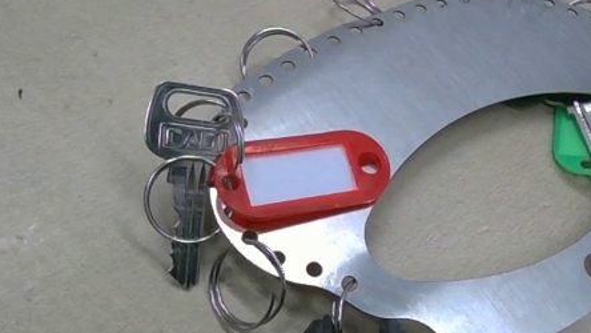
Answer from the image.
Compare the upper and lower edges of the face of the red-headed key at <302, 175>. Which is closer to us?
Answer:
lower
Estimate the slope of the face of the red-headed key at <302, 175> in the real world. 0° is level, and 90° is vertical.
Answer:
3°
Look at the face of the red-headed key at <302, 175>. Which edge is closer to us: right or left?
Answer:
left
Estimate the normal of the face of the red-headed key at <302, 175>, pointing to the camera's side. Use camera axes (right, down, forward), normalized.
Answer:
x=0.13, y=-0.46, z=-0.88
